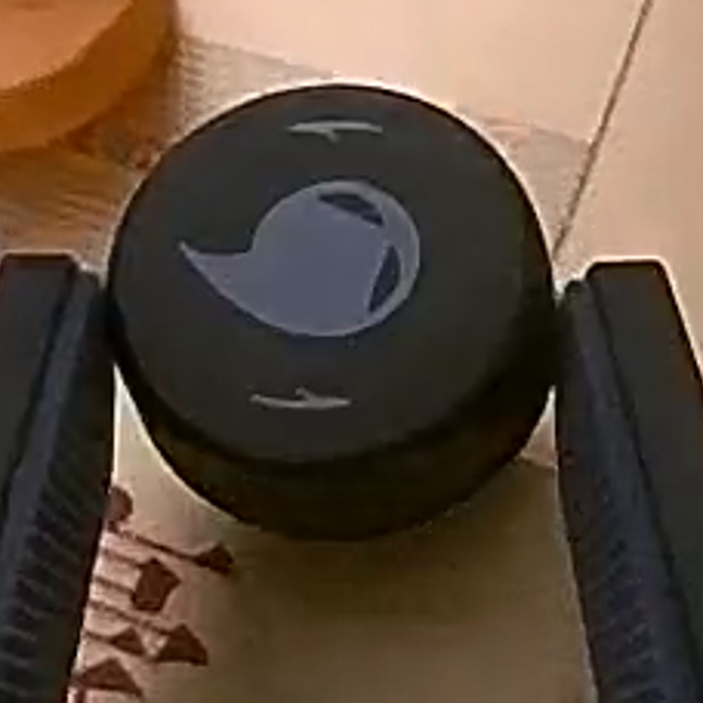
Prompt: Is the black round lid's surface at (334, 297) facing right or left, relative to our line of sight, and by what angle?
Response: 7 degrees left

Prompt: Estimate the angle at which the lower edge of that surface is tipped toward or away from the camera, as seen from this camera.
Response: 22 degrees toward

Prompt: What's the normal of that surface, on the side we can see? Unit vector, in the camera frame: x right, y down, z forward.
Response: x=-0.11, y=-0.35, z=-0.93

